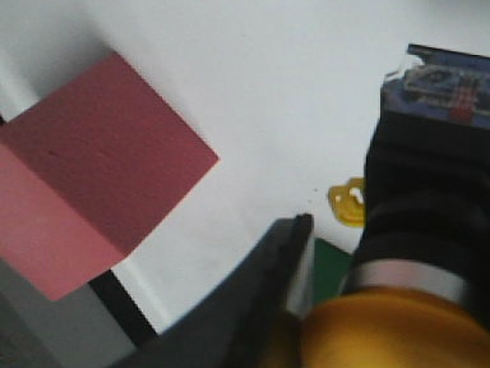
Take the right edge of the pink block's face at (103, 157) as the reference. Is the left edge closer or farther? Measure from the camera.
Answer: Closer.
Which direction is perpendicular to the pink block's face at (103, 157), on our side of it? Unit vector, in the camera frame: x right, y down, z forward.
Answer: (0.57, -0.32, -0.76)
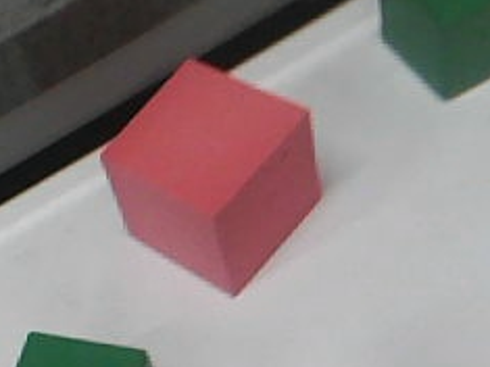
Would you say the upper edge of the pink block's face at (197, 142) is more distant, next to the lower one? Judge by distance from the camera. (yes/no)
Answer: Yes.
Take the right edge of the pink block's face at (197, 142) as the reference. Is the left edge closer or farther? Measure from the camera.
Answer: Farther.
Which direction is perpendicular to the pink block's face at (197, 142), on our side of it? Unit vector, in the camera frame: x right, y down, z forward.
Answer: (-0.15, -0.57, -0.81)
